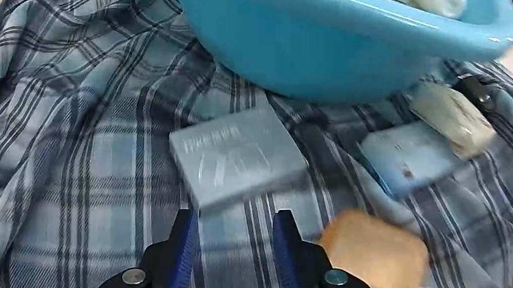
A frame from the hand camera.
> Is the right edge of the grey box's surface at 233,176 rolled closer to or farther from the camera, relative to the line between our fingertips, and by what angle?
7° farther
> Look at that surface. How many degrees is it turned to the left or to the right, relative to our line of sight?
8° right
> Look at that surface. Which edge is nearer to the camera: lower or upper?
lower
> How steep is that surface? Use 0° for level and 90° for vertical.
16°
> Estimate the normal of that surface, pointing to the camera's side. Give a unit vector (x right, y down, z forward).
[0.20, -0.34, -0.92]
